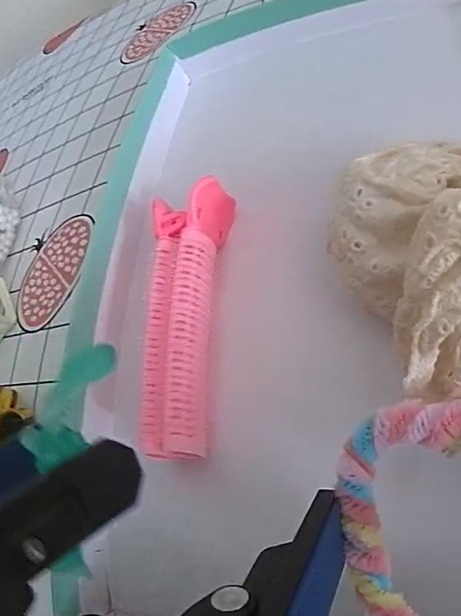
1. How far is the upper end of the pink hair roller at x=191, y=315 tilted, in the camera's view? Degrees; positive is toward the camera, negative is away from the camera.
-25
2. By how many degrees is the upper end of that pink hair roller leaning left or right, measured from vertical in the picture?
Right by 7 deg
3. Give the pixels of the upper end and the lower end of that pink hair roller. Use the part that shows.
x=214, y=176 and x=181, y=456
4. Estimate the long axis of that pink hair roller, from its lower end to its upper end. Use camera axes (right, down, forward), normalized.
(0.08, -0.90, 0.42)
